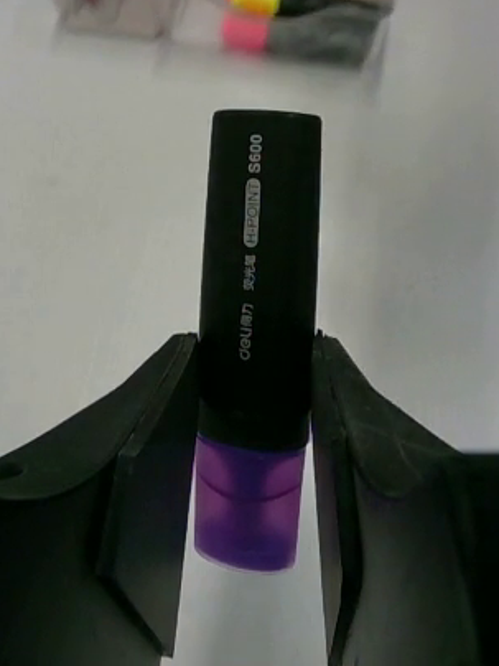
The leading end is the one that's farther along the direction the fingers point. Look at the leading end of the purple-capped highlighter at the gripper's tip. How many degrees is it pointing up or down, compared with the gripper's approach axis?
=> Up by 48 degrees.
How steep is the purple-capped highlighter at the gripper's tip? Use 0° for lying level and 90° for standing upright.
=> 29 degrees.
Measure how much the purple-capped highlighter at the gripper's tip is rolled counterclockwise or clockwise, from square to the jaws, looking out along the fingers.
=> Clockwise by 4 degrees.
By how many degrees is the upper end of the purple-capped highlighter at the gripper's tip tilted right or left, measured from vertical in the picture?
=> Right by 2 degrees.
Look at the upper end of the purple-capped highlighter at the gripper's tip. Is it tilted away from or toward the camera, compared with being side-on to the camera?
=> Toward.
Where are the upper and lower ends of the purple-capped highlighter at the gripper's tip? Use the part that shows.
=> [266, 111] and [249, 570]
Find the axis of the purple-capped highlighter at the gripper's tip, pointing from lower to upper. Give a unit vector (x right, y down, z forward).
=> [0.03, -0.97, -0.22]
